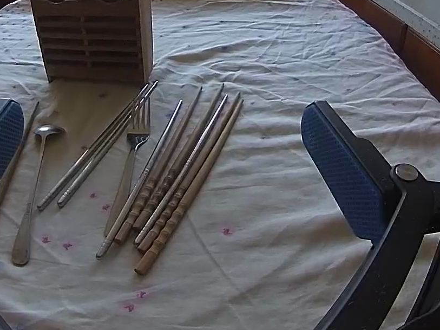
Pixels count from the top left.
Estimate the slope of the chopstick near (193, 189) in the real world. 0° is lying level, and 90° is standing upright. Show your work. Ends: upper (242, 100); lower (138, 274)
Axis, lower to upper (right, down, forward): x=0.31, y=-0.64, z=0.70
Up: x=0.02, y=-0.71, z=-0.70
Result: 2°
